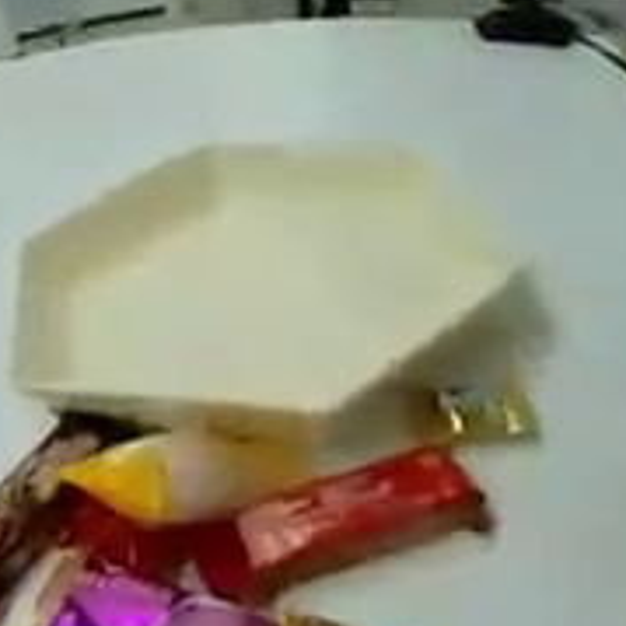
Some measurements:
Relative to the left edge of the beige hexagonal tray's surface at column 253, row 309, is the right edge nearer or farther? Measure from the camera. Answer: Nearer.
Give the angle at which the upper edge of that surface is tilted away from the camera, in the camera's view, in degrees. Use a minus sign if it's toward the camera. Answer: 55
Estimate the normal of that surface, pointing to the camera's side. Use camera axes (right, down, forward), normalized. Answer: (-0.08, -0.81, -0.58)
